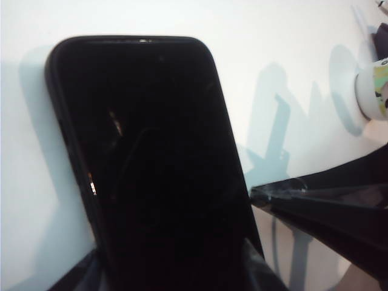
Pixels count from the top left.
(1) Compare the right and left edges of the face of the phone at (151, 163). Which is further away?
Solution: the right edge
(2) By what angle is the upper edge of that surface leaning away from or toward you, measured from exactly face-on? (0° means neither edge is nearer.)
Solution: away from me by 5°
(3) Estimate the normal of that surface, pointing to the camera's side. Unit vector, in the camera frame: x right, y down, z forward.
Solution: (0.63, -0.13, -0.77)
